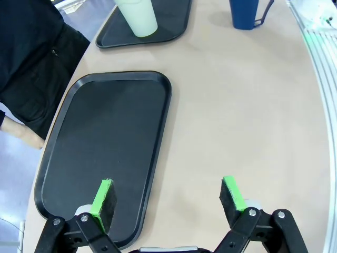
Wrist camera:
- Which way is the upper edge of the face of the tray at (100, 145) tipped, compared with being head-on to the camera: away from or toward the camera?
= away
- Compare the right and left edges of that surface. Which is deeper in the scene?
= left
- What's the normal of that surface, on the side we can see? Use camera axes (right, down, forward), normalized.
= [-0.23, -0.41, -0.88]
